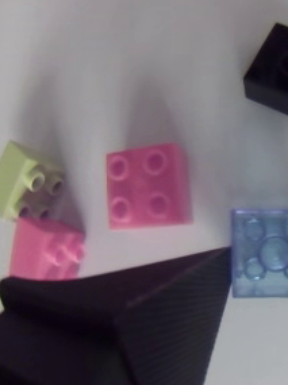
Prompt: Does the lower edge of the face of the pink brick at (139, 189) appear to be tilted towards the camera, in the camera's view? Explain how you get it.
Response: Normal (right, down, forward): x=-0.34, y=-0.12, z=-0.93
Result: yes

